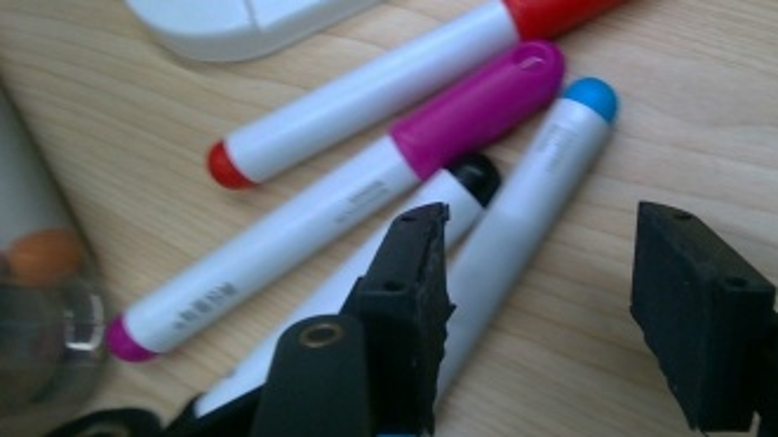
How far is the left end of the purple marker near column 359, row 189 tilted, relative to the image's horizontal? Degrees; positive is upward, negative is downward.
-33

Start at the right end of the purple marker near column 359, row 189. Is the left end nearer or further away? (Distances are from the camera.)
further away

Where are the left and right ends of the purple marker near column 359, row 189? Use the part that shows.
column 113, row 350 and column 562, row 56

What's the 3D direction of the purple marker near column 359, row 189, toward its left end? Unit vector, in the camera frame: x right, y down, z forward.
x=-0.82, y=0.54, z=0.20

